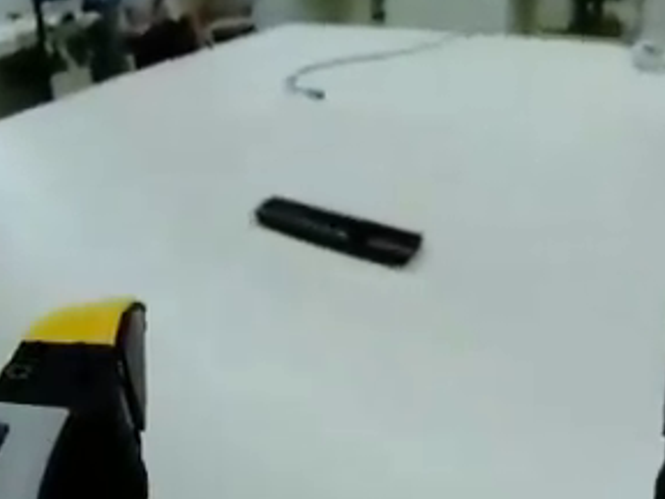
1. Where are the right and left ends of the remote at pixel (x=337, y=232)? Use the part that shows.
(x=419, y=254) and (x=255, y=207)
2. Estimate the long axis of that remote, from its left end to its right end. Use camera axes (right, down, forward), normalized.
x=0.85, y=0.26, z=-0.47
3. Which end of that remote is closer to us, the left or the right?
the right end
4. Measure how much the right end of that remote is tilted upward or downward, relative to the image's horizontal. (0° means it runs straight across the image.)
16° downward
